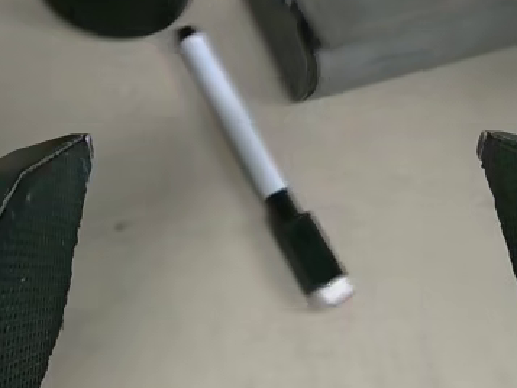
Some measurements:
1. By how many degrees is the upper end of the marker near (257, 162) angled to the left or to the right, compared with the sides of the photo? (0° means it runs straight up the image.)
Left by 29 deg.
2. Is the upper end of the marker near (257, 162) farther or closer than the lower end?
Farther.
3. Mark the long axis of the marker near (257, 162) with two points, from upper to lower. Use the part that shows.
(183, 27) and (336, 305)
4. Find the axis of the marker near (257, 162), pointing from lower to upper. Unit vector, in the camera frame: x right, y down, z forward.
[-0.46, -0.85, 0.26]
